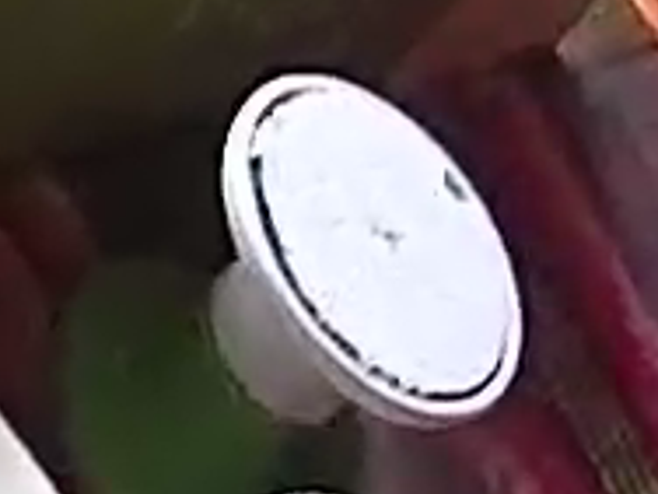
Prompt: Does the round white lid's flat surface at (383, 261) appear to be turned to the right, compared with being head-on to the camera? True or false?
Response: true

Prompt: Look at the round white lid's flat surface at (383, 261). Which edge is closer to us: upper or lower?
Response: lower

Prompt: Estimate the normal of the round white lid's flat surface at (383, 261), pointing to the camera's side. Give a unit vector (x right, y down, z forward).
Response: (0.61, -0.54, -0.57)

